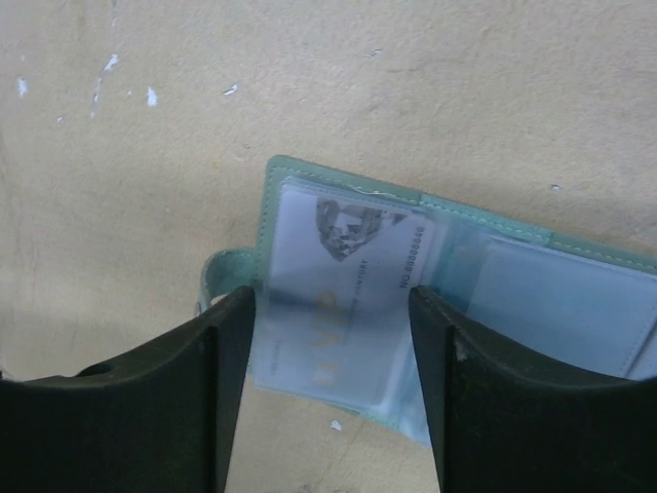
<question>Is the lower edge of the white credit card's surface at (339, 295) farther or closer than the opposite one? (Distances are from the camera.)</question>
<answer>Farther.</answer>
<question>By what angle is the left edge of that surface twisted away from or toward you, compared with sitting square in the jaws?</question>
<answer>11 degrees away from me.</answer>
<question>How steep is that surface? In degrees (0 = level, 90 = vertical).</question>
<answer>8 degrees.</answer>
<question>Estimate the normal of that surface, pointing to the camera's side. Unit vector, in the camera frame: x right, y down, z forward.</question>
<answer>x=-0.20, y=0.36, z=-0.91</answer>
